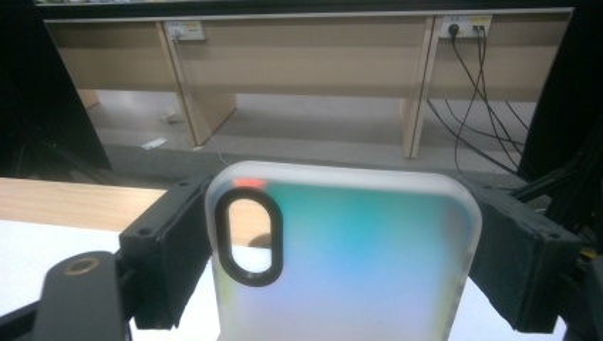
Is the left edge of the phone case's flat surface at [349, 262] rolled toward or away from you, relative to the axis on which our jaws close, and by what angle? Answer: away from me by 5 deg
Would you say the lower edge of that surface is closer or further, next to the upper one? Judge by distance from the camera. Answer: further
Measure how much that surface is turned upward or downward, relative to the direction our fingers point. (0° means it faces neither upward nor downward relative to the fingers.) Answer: downward by 2 deg
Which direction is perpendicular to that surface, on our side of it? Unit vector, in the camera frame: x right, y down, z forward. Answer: [-0.09, 0.35, -0.93]
